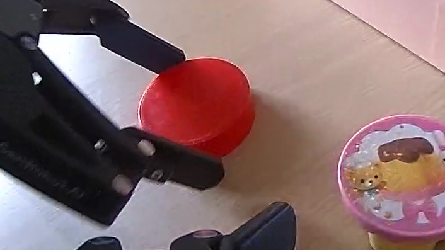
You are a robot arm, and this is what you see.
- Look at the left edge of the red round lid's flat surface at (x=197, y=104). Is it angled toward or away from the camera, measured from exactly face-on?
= Away
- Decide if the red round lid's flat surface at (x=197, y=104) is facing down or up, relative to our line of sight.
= Up
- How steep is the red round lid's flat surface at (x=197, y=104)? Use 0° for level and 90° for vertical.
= 2 degrees
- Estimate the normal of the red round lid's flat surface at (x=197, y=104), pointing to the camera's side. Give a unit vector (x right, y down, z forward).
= x=-0.26, y=-0.61, z=-0.75
